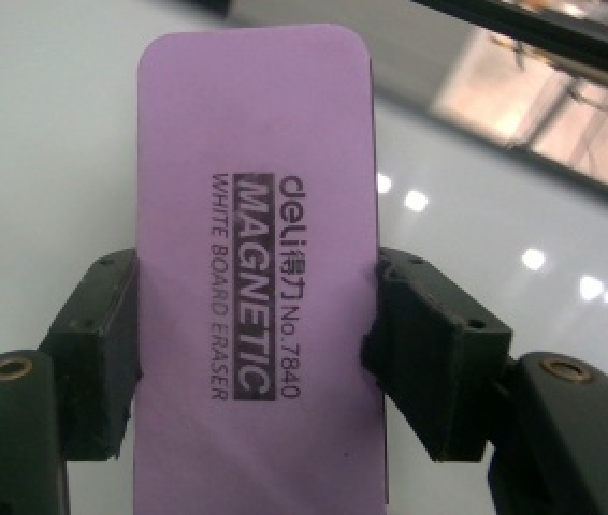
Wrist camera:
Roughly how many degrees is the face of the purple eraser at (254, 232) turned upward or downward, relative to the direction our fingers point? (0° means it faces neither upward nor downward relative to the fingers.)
19 degrees upward.
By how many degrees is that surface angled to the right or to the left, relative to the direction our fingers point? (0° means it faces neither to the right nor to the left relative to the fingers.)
6 degrees to the left.
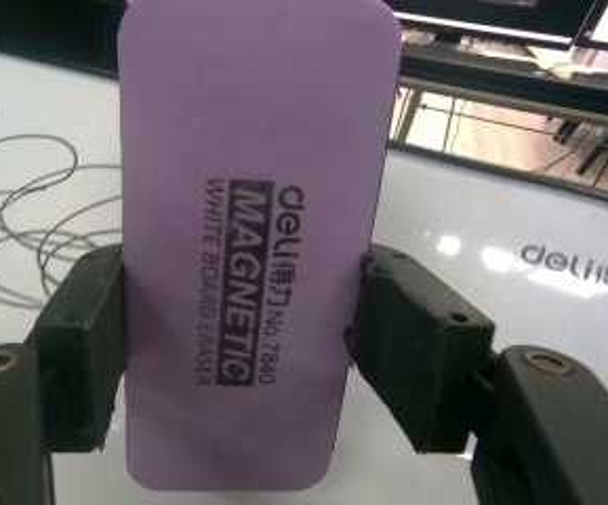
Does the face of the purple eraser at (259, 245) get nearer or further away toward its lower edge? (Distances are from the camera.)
Further away.
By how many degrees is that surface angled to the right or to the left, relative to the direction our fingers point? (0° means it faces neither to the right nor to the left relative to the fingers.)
2 degrees to the left.
